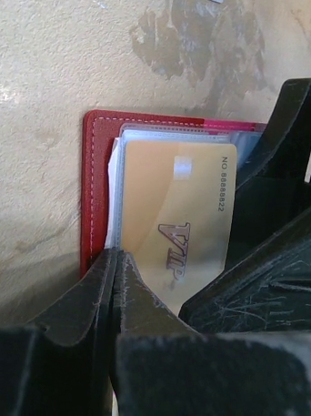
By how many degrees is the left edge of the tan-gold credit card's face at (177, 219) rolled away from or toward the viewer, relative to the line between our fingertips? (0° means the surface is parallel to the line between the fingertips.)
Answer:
toward the viewer by 18°
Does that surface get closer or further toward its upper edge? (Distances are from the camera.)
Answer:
closer
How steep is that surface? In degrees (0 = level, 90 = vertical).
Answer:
28°
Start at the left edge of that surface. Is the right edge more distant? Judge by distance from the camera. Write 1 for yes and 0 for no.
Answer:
1
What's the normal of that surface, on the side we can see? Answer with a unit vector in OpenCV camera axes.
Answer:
[0.37, 0.24, -0.90]
